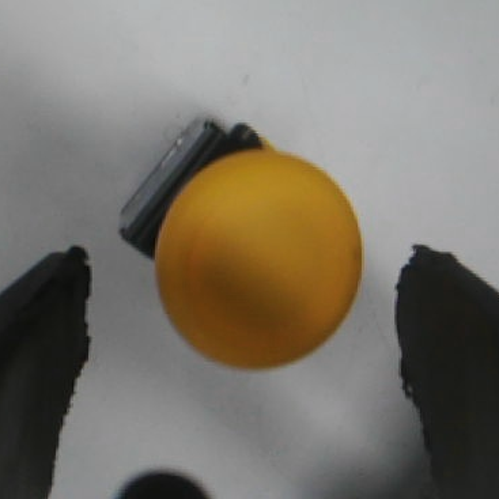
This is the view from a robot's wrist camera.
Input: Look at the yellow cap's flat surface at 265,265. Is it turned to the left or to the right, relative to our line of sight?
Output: right
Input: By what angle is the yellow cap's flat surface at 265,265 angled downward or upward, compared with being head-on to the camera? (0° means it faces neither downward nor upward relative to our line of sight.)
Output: 13° down
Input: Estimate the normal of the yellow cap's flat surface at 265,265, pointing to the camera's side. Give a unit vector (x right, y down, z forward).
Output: (0.25, 0.19, -0.95)
